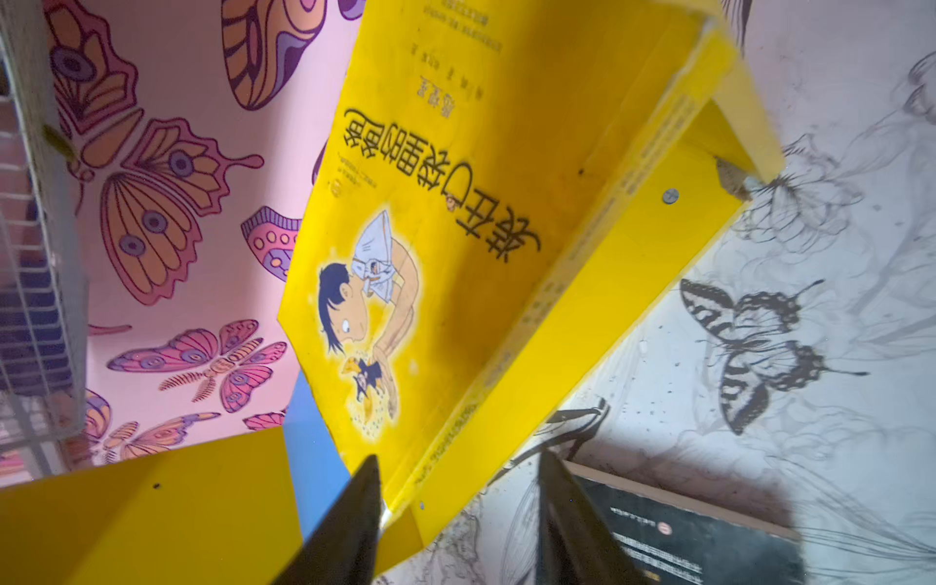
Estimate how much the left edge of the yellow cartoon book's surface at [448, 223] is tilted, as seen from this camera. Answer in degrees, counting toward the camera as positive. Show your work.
Normal (right, down, forward): [-0.66, 0.06, -0.75]
Result: -45

